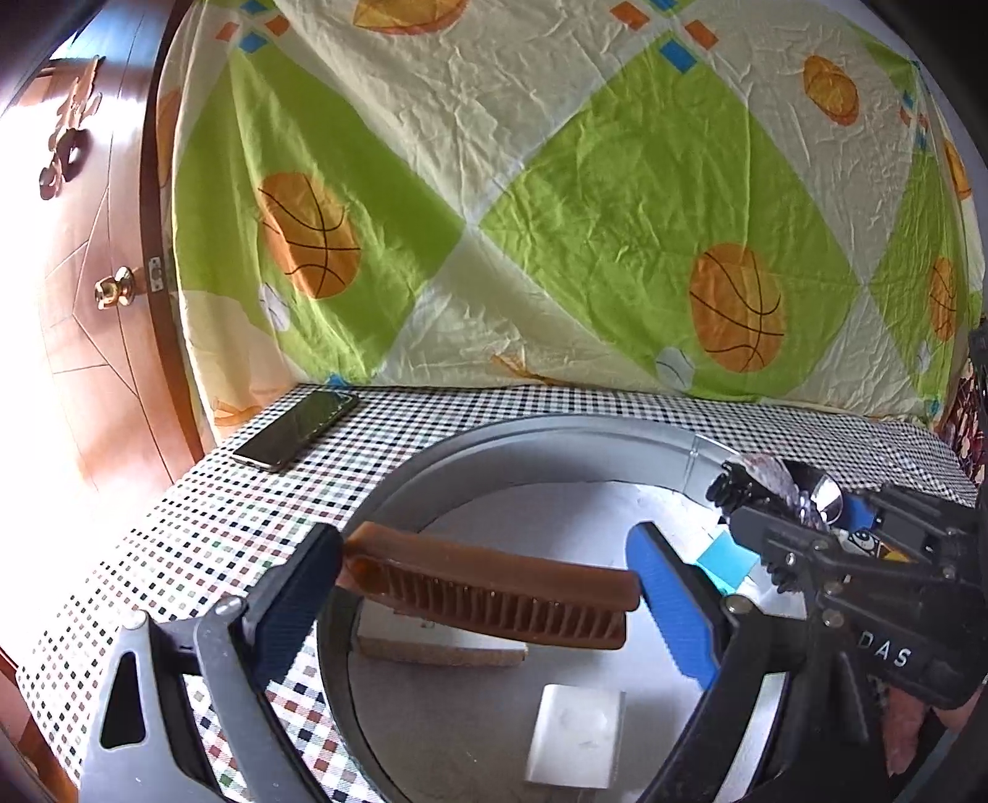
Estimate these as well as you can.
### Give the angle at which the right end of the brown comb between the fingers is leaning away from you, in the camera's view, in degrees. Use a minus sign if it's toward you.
-7

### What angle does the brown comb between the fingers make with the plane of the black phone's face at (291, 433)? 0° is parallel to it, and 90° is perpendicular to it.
3°

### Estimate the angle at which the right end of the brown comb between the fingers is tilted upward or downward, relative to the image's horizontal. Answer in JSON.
{"direction": "down", "degrees": 13}

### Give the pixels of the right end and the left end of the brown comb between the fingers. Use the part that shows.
(637, 617) and (342, 550)

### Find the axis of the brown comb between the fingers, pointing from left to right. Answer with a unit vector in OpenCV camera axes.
x=0.97, y=0.15, z=-0.18

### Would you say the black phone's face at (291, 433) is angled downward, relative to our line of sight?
no

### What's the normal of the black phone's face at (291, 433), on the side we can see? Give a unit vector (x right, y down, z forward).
x=-0.01, y=-0.90, z=-0.44

